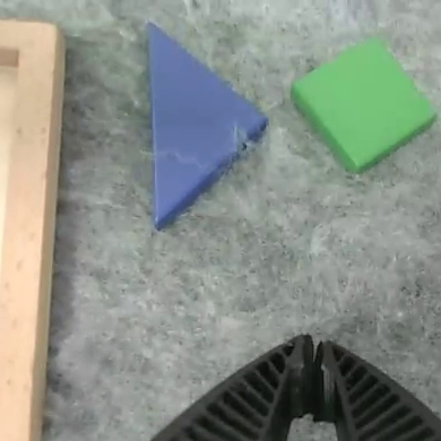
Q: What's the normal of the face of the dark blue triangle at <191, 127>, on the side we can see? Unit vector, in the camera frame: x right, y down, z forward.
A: (-0.02, -0.31, -0.95)
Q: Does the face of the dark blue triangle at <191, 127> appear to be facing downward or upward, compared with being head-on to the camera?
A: Upward
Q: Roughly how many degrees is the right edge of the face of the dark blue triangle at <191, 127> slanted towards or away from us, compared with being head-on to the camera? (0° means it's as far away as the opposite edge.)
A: 3° towards us
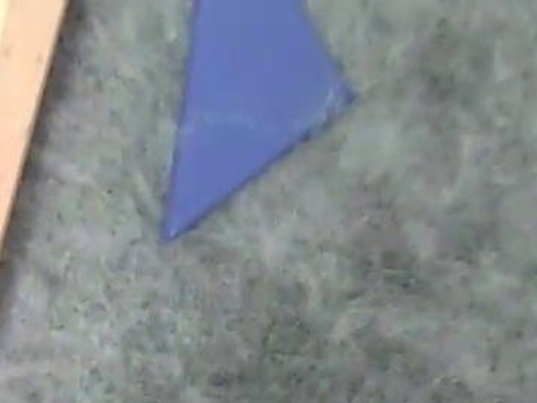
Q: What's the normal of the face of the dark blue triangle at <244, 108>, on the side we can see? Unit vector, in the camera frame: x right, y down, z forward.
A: (0.31, -0.08, -0.95)
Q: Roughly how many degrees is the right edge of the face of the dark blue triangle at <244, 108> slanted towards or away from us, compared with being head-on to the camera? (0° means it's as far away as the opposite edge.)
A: 16° away from us
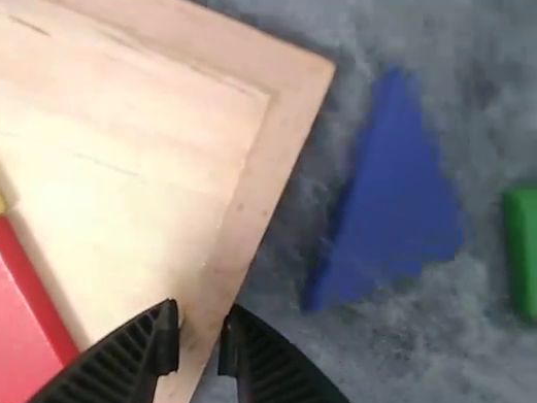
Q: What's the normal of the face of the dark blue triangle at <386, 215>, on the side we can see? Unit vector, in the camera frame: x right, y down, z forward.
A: (0.13, 0.21, -0.97)
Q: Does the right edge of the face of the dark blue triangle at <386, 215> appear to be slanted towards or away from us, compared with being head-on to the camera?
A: Away from us
